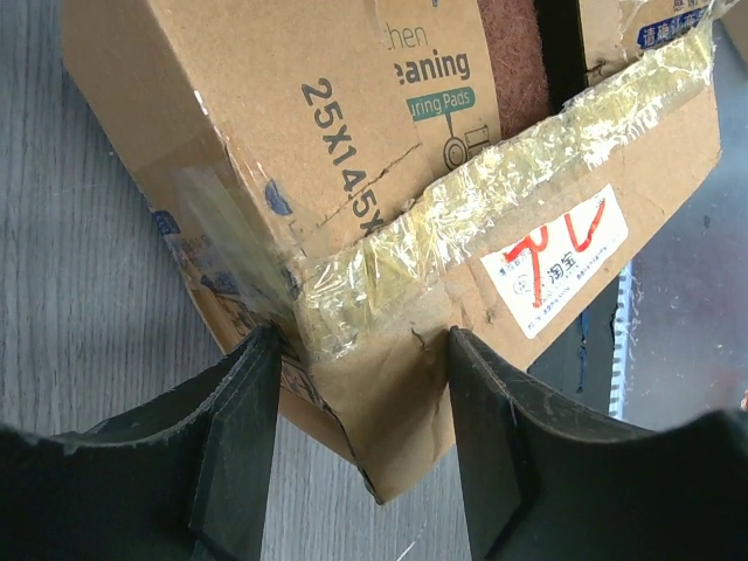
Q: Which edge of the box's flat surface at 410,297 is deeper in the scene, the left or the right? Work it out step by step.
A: Normal (right, down, forward): (0.58, 0.04, -0.81)
Result: Right.
